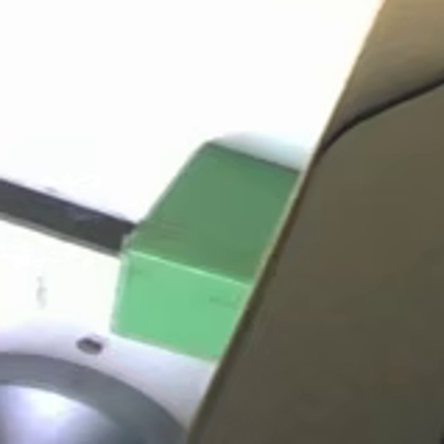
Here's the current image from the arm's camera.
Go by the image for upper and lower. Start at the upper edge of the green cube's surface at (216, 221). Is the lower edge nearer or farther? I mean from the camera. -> nearer
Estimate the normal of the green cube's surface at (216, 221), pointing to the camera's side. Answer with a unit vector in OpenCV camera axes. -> (0.01, -0.59, -0.81)
